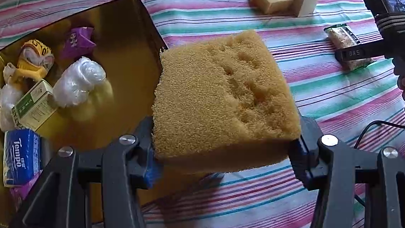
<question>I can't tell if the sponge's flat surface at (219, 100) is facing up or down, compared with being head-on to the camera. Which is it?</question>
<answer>up</answer>
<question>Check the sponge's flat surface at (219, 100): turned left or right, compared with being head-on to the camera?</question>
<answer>left</answer>
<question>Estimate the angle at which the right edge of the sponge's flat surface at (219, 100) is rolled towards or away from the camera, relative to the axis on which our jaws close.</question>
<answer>7° towards the camera</answer>
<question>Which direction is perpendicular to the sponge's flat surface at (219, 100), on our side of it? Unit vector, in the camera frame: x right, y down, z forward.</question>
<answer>x=-0.20, y=-0.43, z=-0.88</answer>
